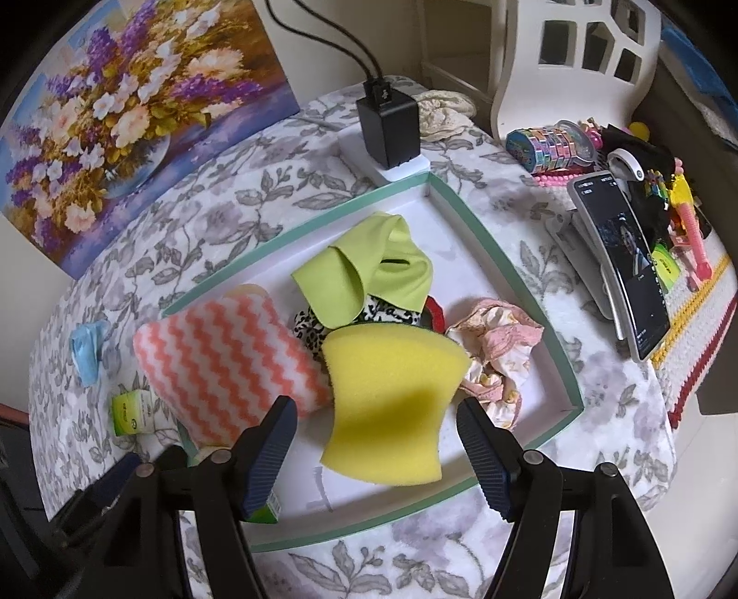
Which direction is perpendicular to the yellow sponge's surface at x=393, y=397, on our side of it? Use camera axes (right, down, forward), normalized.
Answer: (-0.22, -0.03, -0.98)
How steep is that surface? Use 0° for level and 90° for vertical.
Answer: 21°
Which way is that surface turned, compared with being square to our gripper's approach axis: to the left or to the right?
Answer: to the left
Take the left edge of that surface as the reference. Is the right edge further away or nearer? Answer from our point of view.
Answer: nearer
